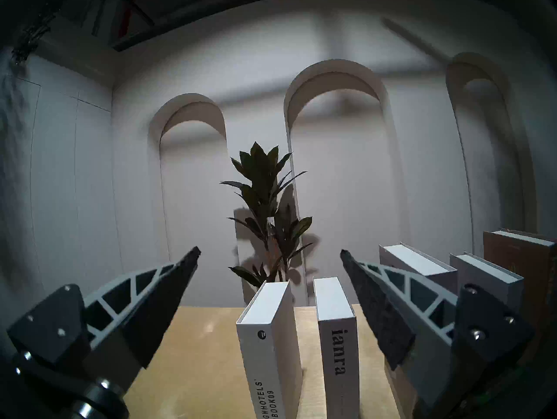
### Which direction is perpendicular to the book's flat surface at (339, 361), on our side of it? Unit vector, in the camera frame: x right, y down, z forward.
x=-0.11, y=0.02, z=-0.99

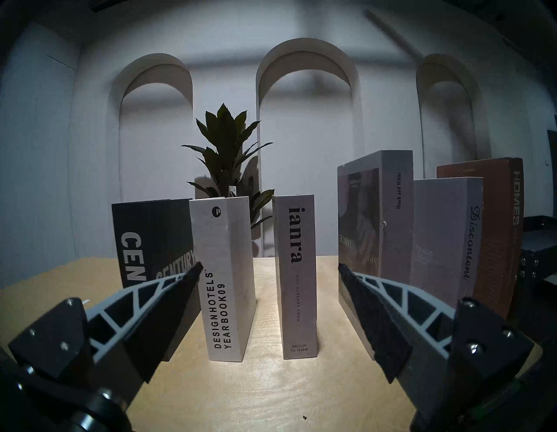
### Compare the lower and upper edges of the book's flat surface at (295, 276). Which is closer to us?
Upper.

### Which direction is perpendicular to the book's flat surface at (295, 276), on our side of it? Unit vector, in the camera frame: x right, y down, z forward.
x=0.06, y=0.09, z=-0.99

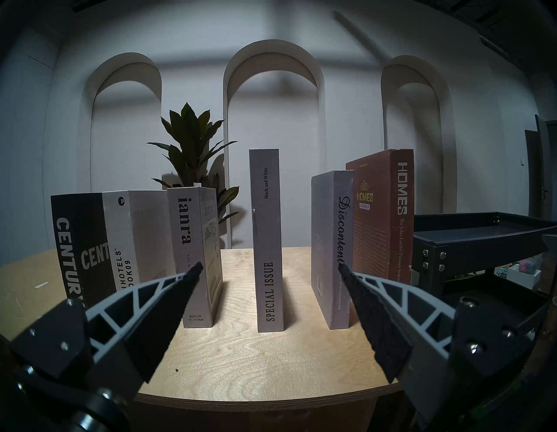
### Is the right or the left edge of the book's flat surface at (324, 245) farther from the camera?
Left.

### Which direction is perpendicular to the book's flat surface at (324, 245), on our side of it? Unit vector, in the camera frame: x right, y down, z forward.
x=-1.00, y=0.03, z=-0.06

